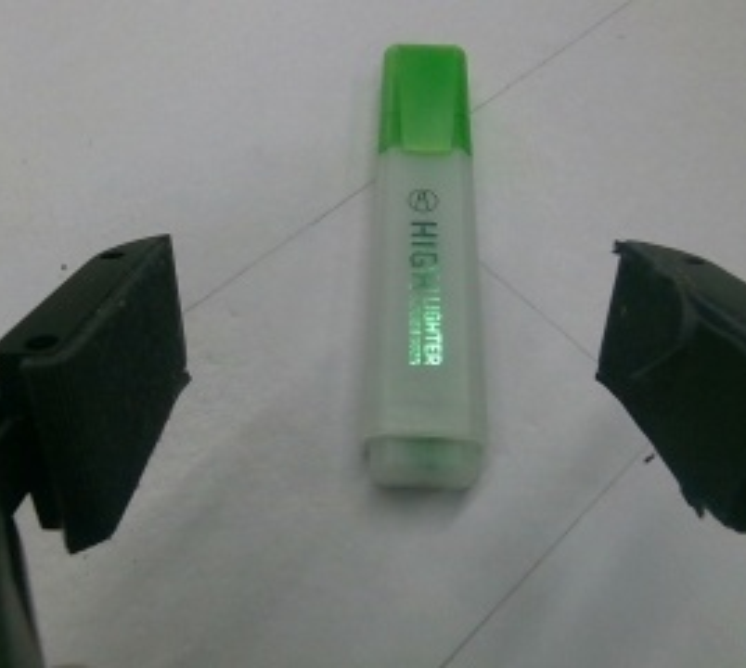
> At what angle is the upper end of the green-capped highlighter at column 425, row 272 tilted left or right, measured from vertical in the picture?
right by 1 deg
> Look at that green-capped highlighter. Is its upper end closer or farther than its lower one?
farther
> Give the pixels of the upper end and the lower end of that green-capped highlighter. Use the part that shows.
column 428, row 44 and column 422, row 487
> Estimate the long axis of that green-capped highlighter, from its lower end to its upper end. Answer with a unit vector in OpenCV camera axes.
(0.05, -0.90, 0.44)
